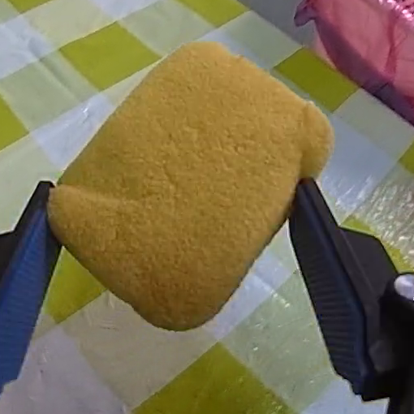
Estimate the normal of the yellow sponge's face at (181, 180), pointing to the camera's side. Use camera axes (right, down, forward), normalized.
x=0.05, y=-0.27, z=-0.96
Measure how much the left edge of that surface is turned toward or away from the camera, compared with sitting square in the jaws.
away from the camera by 1 degree
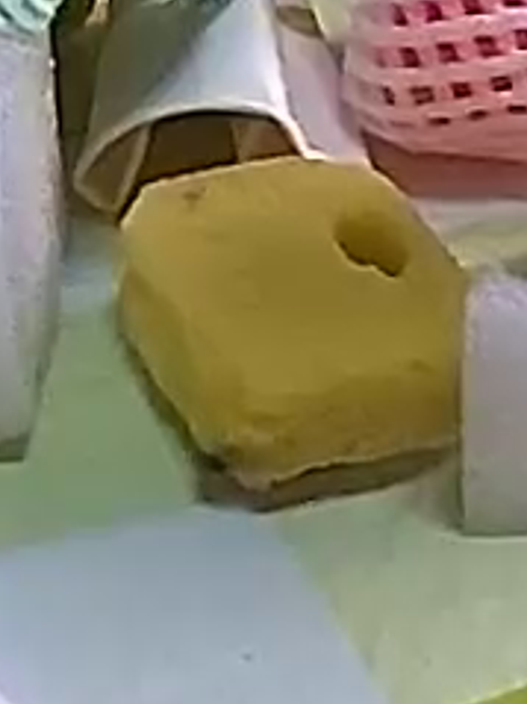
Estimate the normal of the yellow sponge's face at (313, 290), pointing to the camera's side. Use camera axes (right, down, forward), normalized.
x=0.03, y=-0.75, z=-0.66
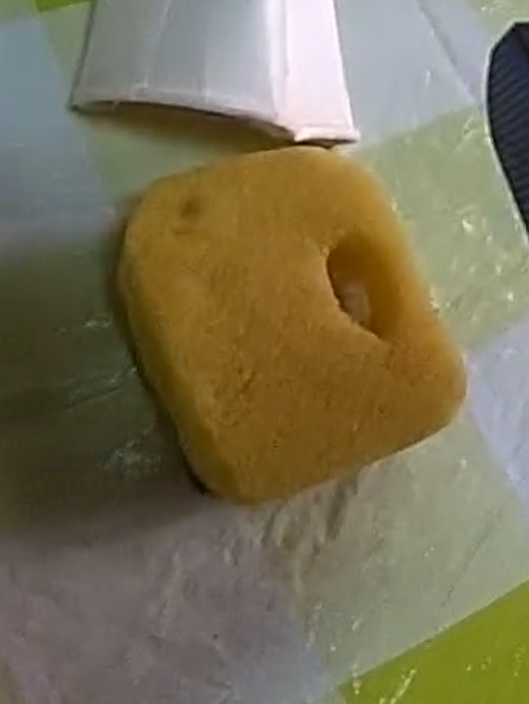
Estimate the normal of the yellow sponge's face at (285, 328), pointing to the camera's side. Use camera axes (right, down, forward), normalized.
x=0.20, y=-0.17, z=-0.96
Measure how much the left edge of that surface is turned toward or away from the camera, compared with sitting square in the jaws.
toward the camera by 10 degrees
